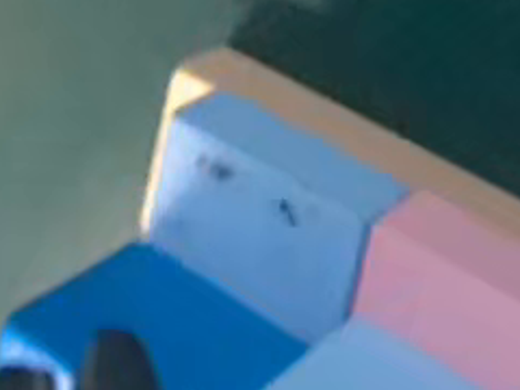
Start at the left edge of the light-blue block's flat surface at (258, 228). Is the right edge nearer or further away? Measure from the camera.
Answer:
Nearer.
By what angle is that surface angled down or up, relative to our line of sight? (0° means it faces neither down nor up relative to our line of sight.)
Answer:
Down by 16 degrees.
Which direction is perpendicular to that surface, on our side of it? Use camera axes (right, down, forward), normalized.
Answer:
x=-0.47, y=0.23, z=-0.86
